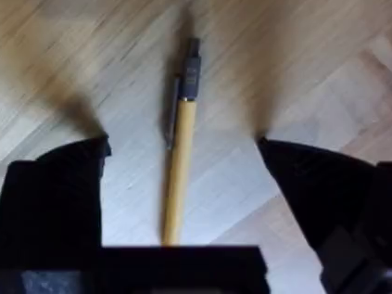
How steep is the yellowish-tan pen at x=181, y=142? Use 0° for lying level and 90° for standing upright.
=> 2°
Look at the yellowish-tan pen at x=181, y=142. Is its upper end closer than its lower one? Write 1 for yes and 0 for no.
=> 1
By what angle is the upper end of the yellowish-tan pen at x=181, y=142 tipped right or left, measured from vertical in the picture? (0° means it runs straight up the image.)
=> 6° right
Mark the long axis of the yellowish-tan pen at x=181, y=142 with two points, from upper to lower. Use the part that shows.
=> x=192, y=38 and x=169, y=246
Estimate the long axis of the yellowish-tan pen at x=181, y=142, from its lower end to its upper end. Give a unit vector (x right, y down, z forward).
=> x=0.12, y=-0.92, z=-0.38
